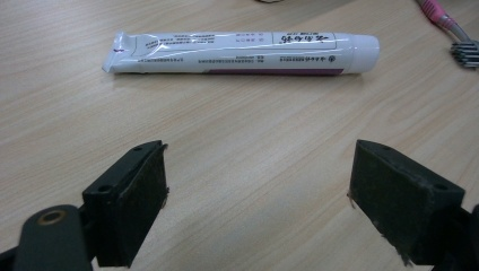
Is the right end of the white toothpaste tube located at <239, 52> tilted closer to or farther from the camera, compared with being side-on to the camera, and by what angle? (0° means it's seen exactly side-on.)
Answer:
2 degrees closer
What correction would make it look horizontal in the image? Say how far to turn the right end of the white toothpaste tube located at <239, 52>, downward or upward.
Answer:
0 degrees
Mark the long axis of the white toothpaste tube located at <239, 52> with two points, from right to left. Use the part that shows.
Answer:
<379, 53> and <99, 52>
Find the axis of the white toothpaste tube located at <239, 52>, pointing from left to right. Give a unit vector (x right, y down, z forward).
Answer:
(1.00, 0.01, -0.03)
